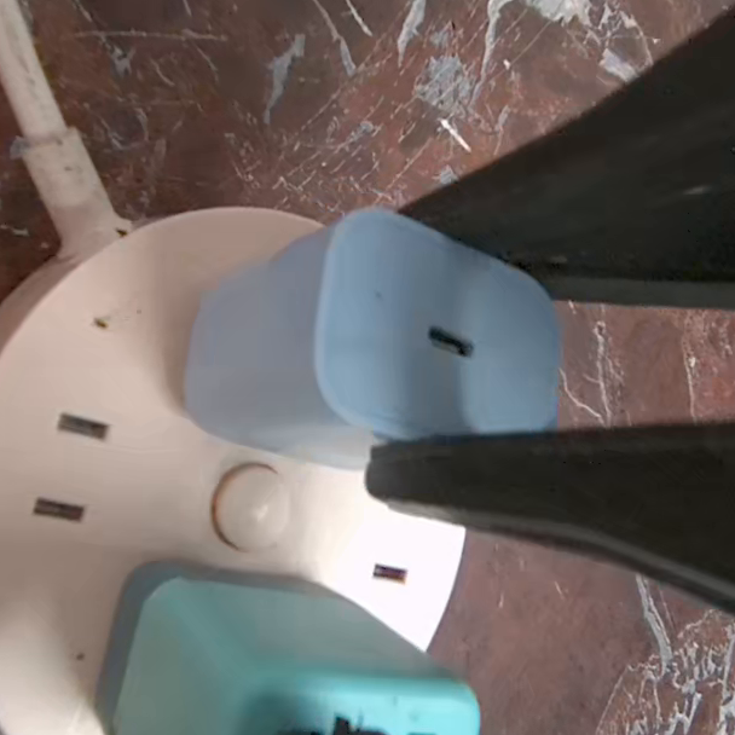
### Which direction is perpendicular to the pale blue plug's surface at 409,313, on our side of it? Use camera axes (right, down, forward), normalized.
(0.57, -0.09, -0.81)

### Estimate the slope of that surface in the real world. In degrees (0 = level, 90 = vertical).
7°

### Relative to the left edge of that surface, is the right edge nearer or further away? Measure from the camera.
further away

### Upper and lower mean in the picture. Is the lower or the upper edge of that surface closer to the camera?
lower

